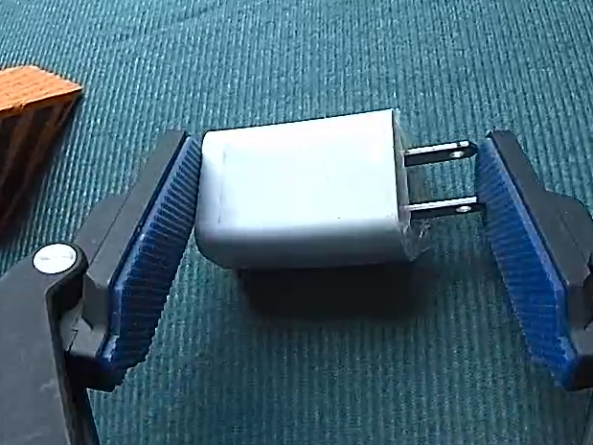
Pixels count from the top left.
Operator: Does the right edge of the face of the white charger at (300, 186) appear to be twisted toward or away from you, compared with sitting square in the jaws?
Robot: Toward
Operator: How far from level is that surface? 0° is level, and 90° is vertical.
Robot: 6 deg
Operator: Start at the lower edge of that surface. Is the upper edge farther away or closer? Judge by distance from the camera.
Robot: Farther away
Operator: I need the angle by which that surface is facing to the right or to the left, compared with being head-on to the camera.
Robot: Left by 17 deg
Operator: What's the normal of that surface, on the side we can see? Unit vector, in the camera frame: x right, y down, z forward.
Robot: [-0.28, -0.20, -0.94]
